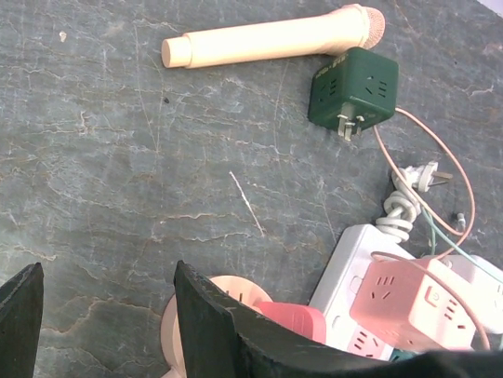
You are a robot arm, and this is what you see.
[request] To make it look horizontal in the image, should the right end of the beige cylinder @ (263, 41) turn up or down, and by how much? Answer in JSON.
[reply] {"turn": "down", "degrees": 7}
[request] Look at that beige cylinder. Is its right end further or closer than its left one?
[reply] further
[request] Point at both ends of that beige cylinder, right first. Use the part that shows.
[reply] (383, 27) and (161, 54)
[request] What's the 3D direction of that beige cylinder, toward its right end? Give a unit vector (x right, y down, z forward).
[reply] x=0.85, y=-0.17, z=0.50
